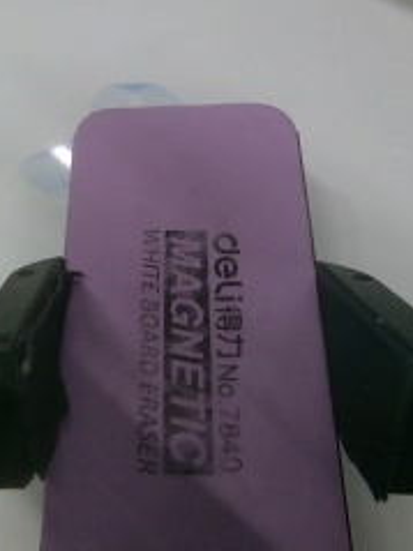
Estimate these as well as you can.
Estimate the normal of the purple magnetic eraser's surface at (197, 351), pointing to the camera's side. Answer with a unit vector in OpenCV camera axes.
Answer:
(0.05, -0.32, -0.95)
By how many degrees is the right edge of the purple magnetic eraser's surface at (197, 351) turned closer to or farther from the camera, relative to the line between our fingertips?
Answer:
closer by 5 deg
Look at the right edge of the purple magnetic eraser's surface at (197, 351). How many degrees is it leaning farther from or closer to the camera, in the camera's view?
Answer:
farther by 2 deg
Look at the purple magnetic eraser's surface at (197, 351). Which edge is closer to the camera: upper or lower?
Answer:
lower
